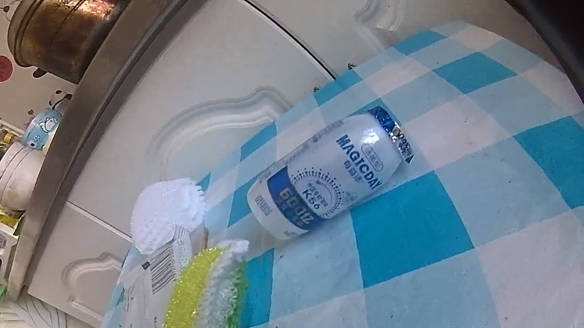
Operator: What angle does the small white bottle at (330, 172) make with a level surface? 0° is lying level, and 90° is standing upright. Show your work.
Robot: Ends: right (399, 125); left (260, 223)
Axis, left to right (right, down, forward): x=0.77, y=-0.63, z=-0.15
Up: x=-0.62, y=-0.67, z=-0.41
Result: 0°
